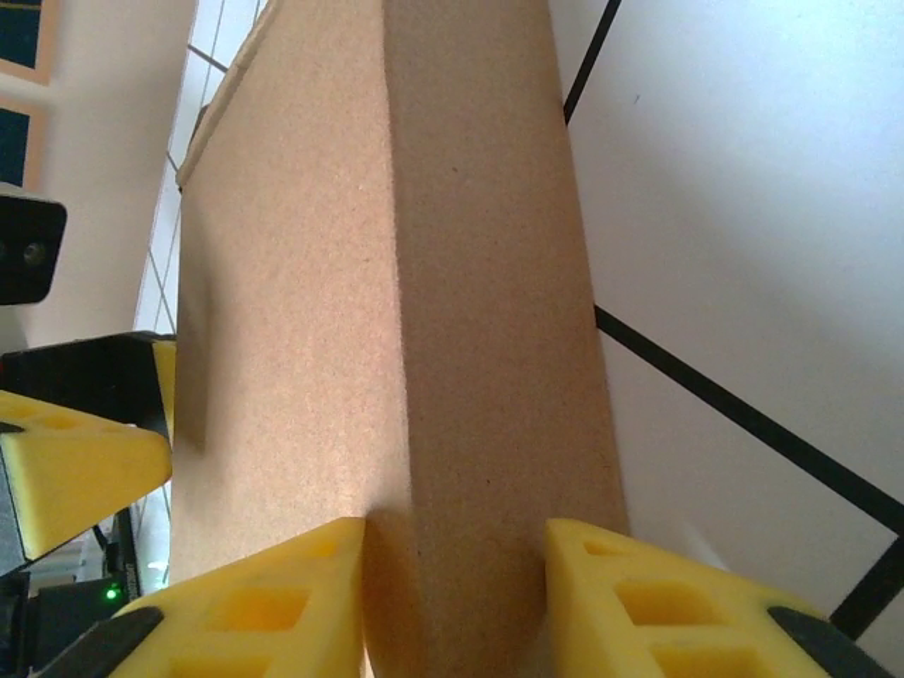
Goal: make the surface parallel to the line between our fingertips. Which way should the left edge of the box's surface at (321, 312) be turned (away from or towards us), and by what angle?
turn it towards us by 51°
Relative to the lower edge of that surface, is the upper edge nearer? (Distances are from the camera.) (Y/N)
N
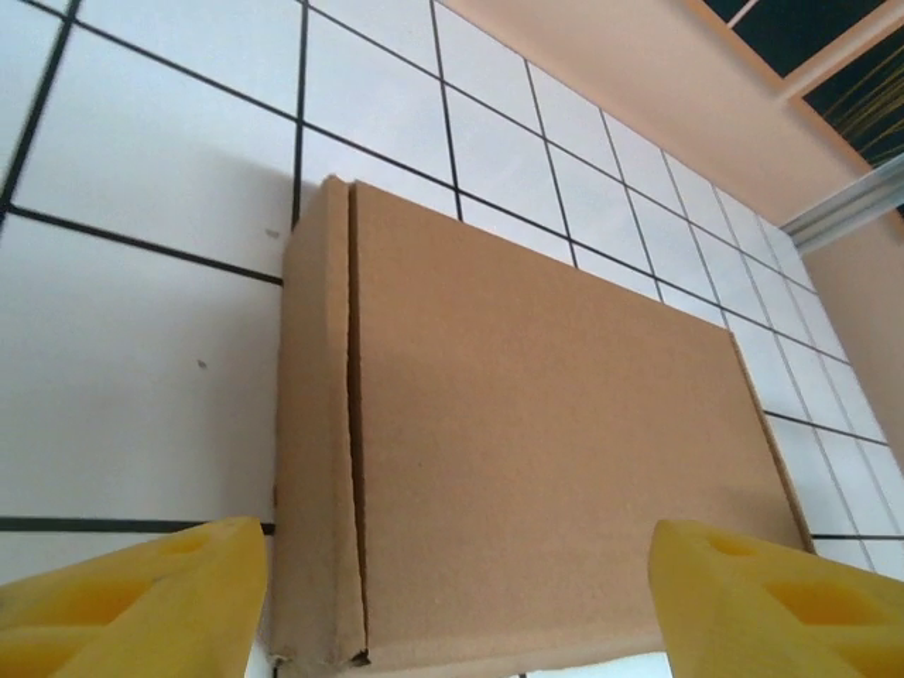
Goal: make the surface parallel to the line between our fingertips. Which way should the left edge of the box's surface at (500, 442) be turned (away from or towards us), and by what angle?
turn it away from us by 36°
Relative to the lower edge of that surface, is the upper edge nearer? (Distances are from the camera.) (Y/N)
N
